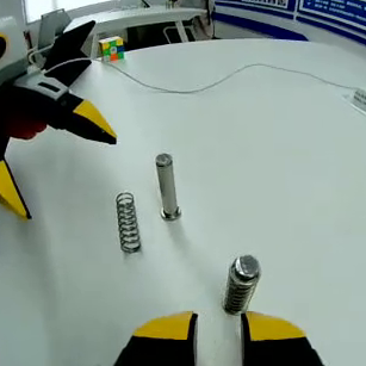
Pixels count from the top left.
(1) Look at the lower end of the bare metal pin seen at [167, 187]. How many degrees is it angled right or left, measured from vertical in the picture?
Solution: Right by 8°.
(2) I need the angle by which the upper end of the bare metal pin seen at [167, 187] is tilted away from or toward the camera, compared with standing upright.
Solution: Toward the camera by 1°.
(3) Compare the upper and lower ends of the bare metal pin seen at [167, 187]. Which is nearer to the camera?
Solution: The upper end.
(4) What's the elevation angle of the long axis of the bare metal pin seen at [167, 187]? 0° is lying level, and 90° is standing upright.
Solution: 89°.
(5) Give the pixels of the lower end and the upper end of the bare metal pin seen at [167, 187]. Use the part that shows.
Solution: [172, 220] and [162, 153]
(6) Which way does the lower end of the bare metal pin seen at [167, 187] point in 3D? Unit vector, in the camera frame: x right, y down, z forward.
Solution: x=0.05, y=0.71, z=0.70
